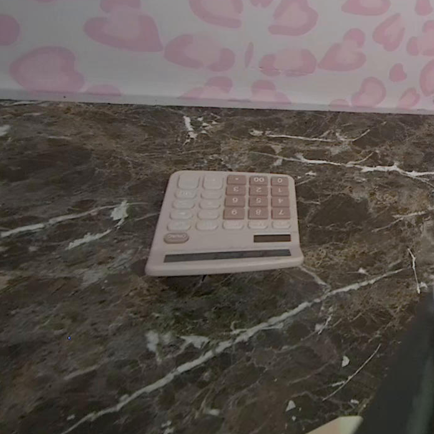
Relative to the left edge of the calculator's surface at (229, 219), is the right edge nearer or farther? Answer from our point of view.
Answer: Farther
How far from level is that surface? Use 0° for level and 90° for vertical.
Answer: 7 deg
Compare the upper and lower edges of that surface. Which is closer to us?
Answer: Lower
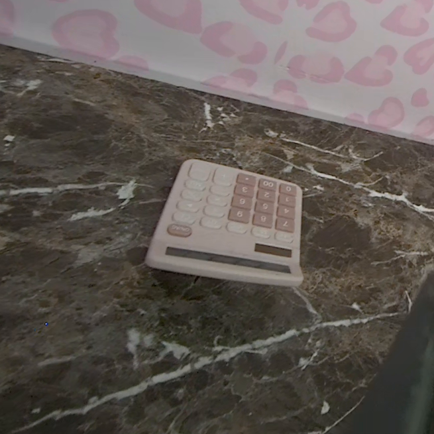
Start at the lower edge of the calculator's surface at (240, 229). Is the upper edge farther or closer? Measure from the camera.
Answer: Farther
